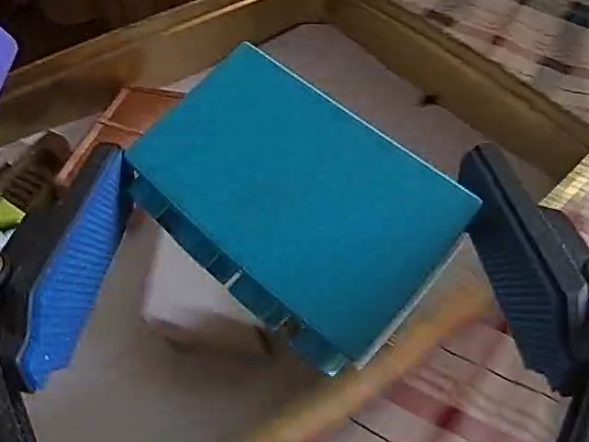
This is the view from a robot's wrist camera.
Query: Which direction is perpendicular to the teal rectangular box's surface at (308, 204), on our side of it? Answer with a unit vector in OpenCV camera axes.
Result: x=-0.11, y=-0.31, z=-0.95
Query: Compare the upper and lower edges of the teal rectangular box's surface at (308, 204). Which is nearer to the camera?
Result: Lower
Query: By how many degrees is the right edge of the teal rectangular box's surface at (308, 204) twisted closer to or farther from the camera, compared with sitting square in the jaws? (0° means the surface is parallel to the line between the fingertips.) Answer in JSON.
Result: {"direction": "closer", "degrees": 6}
